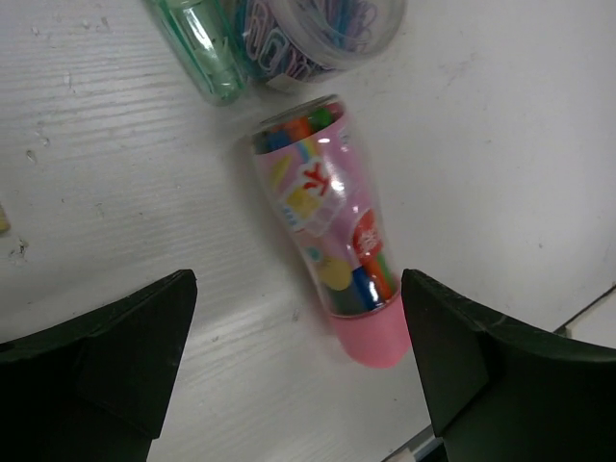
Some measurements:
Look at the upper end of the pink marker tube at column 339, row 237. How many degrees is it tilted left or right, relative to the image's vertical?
Left by 19°.
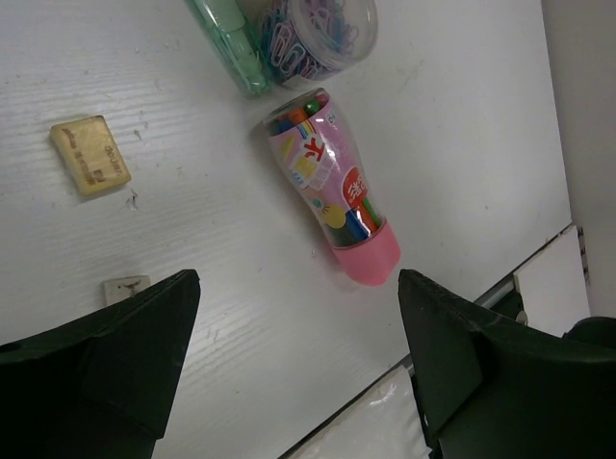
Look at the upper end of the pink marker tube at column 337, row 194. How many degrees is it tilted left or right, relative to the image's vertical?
Left by 27°.
